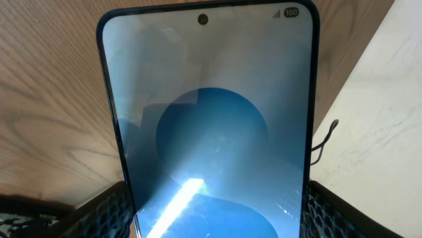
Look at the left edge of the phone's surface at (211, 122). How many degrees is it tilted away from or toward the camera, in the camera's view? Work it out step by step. Normal (right, down, forward): (-0.08, 0.29, -0.95)
Result: Away from the camera by 5 deg.
